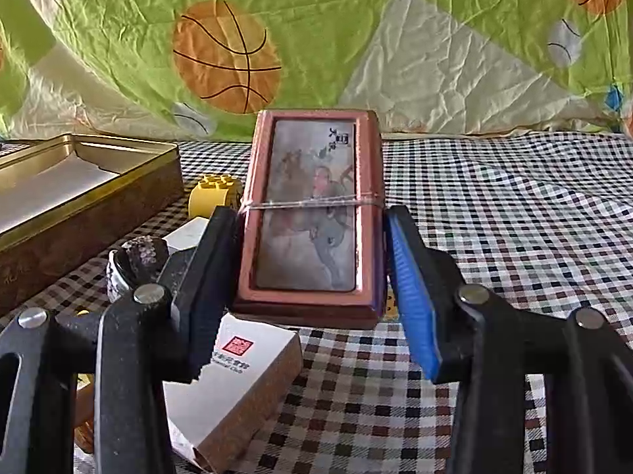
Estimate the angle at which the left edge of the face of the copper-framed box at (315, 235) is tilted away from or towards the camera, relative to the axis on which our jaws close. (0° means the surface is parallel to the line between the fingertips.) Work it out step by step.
Normal (right, down, forward): (-0.04, -0.44, -0.90)
Line between the fingertips: (1.00, 0.00, 0.02)
Result: away by 3°
